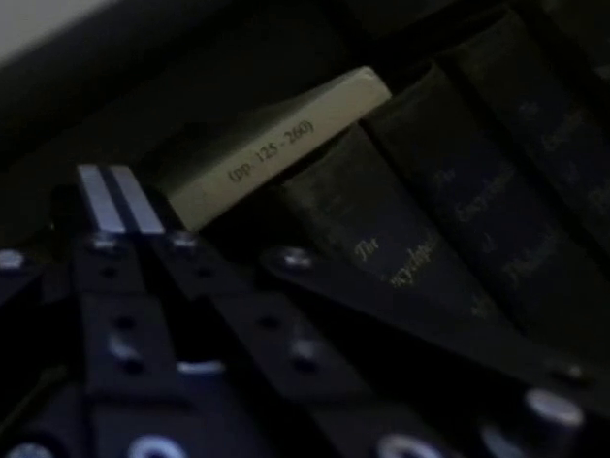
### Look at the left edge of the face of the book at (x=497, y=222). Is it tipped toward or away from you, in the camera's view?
Toward.

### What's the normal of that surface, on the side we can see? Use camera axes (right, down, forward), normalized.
x=0.60, y=-0.13, z=-0.79

